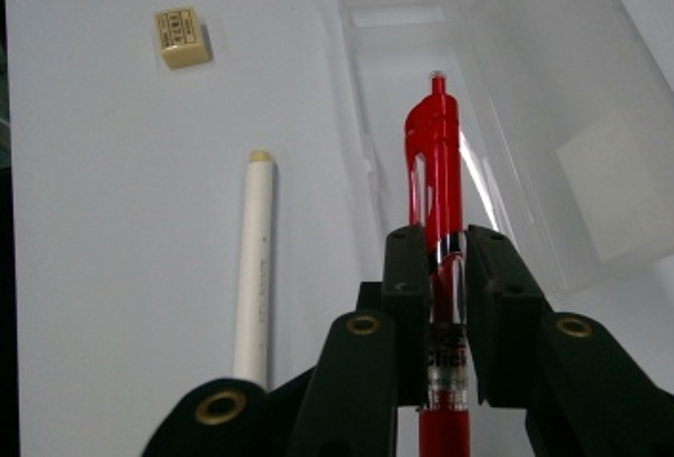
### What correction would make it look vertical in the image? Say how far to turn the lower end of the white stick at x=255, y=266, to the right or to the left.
Turn it right by 3 degrees

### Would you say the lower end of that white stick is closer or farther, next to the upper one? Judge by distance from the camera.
Closer

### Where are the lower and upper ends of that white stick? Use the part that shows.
x=249, y=388 and x=260, y=151

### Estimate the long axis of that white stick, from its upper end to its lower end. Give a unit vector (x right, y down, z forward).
(0.02, 0.93, -0.36)

